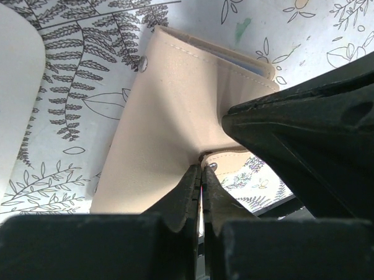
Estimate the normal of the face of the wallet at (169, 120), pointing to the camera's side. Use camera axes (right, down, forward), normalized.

x=0.22, y=0.50, z=-0.84

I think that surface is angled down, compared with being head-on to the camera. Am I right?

Yes

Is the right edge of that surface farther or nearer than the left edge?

Farther

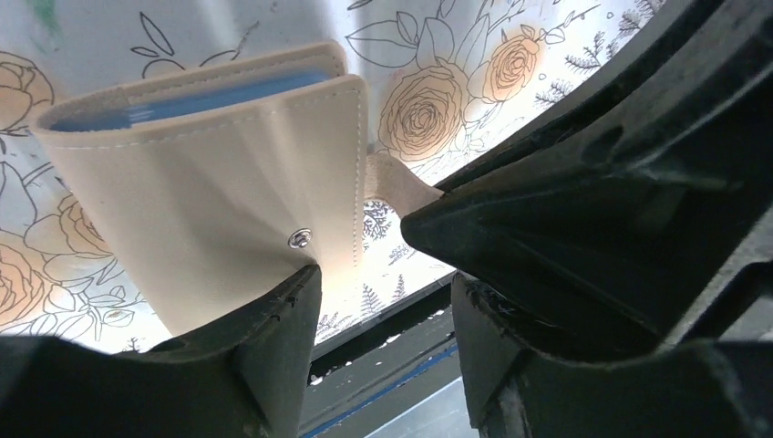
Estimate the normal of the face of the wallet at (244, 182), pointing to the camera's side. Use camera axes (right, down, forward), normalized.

x=0.53, y=0.64, z=-0.56

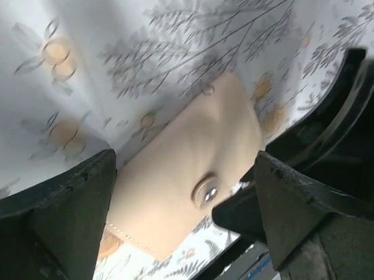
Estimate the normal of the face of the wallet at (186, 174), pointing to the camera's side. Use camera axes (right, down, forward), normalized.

x=0.58, y=0.45, z=-0.67

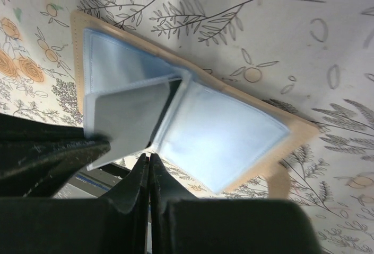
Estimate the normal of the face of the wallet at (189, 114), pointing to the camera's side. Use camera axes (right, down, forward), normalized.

x=-0.34, y=0.66, z=-0.67

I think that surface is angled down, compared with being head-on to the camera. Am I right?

Yes

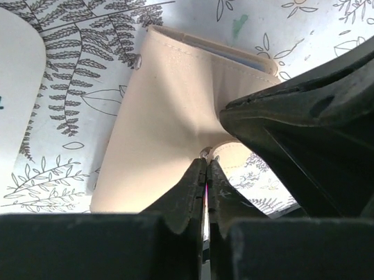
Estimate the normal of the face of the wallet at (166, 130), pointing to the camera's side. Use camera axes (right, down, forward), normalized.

x=0.08, y=0.51, z=-0.86

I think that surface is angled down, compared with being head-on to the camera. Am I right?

Yes

